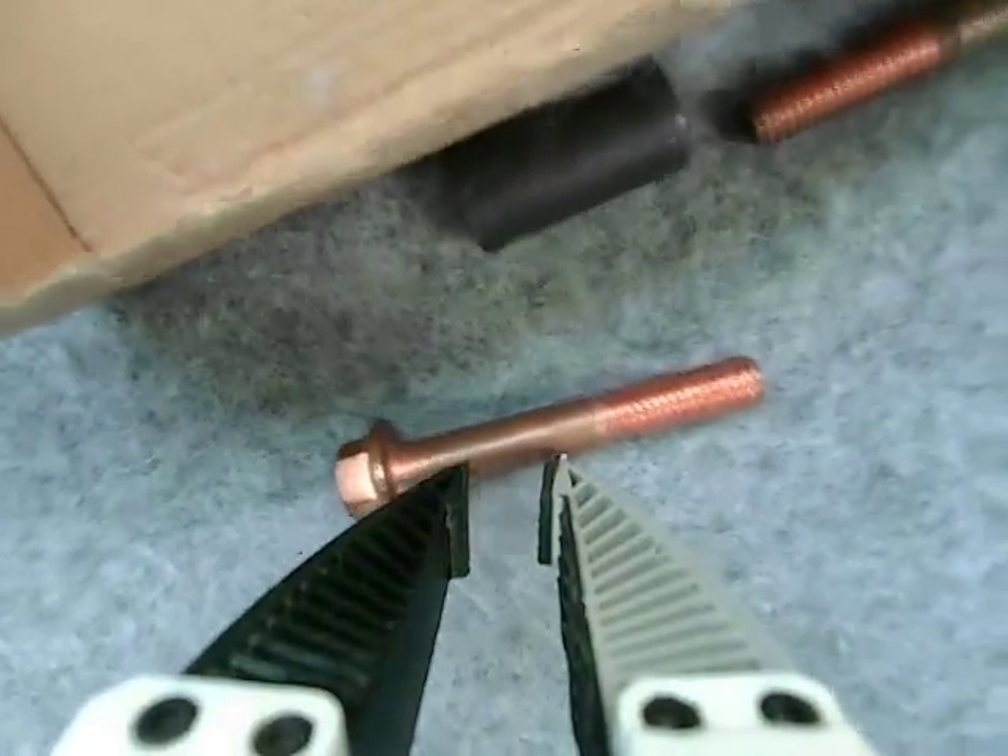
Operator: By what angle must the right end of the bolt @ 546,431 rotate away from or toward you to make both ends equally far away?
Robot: Turn it away from me by 4°
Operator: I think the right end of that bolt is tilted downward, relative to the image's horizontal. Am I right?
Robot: No
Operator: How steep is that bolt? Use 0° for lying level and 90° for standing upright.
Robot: 0°
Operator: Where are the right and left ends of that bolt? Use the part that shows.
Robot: 764,382 and 335,479
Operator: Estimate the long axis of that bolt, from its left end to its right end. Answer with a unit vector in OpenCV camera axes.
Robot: x=0.97, y=-0.23, z=-0.10
